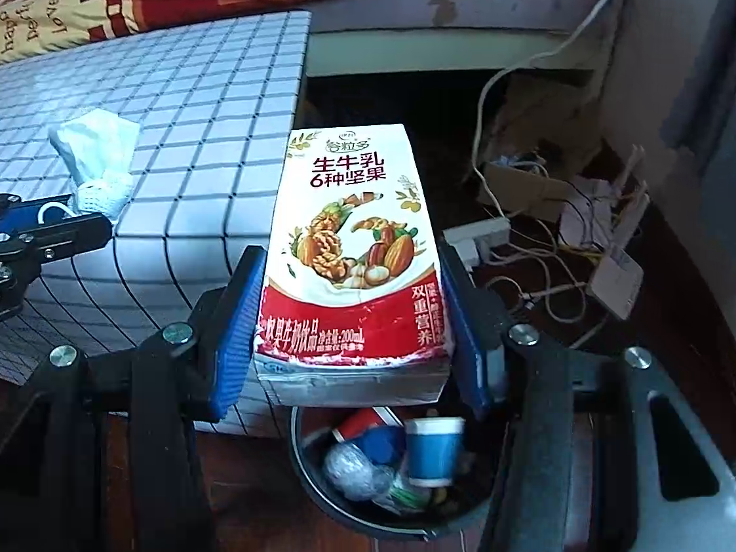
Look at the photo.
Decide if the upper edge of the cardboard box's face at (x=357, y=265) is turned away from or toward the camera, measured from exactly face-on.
away
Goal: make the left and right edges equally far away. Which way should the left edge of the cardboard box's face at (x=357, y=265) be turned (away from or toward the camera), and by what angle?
turn it toward the camera by 1 deg
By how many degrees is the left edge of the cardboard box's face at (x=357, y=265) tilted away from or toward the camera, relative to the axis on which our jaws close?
away by 2 deg
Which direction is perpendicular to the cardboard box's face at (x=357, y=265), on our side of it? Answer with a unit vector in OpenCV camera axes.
[0.00, -0.55, -0.84]
